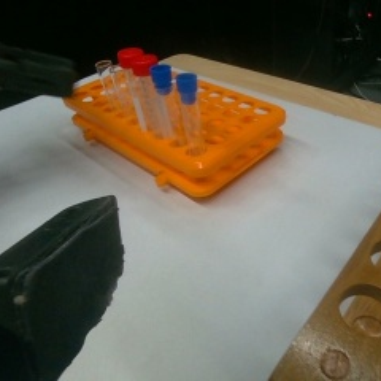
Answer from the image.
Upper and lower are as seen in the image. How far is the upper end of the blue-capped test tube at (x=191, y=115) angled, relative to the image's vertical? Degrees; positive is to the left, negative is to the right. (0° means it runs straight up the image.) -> 8
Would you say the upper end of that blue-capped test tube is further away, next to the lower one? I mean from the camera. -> No
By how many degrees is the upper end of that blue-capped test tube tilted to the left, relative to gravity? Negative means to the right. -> -2
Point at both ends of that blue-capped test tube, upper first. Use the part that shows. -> (x=184, y=73) and (x=197, y=155)
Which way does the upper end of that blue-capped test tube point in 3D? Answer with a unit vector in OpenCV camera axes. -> (-0.14, -0.76, -0.63)
